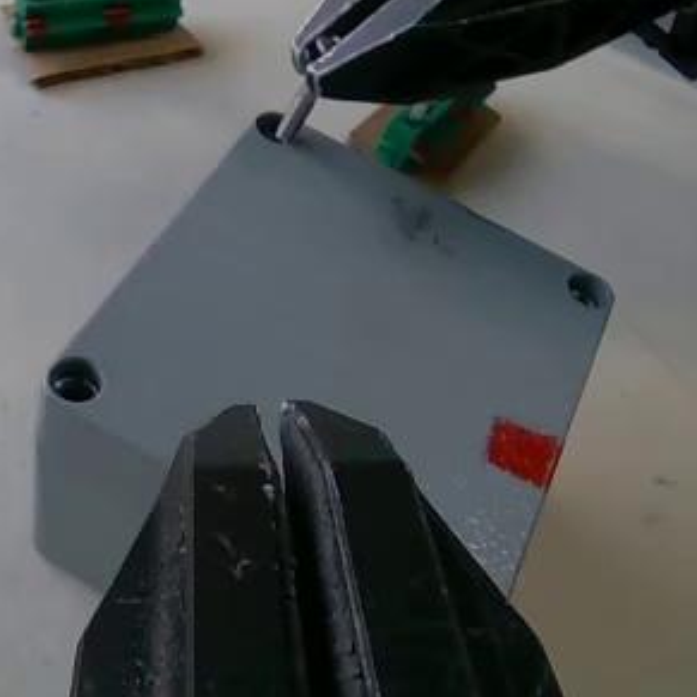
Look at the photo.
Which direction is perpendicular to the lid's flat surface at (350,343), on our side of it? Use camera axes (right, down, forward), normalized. (0.29, -0.57, -0.77)
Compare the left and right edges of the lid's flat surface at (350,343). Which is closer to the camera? the left edge
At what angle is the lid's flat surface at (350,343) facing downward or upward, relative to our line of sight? 37° upward
